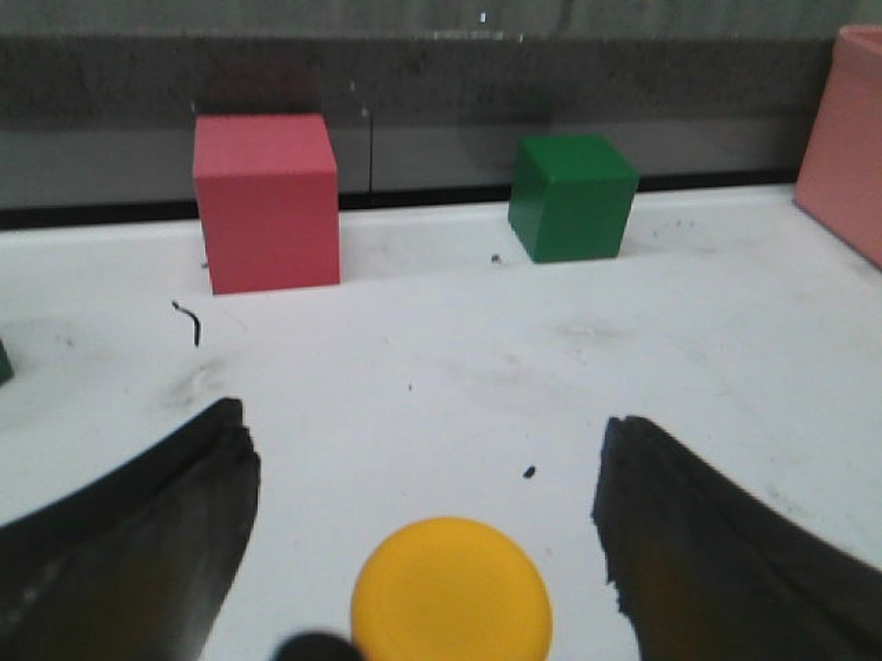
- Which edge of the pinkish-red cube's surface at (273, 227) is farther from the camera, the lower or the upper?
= the lower edge
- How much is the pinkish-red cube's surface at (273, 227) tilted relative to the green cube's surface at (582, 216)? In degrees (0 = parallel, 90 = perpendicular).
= 4 deg
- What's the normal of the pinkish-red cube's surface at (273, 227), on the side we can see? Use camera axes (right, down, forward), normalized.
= [0.24, 0.65, -0.73]
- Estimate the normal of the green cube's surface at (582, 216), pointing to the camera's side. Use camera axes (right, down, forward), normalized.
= [0.18, 0.63, -0.76]
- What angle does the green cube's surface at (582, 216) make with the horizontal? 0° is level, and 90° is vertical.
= 90 deg
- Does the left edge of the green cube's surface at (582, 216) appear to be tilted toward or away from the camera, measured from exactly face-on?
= toward the camera
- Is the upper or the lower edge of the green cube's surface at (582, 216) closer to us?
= the upper edge
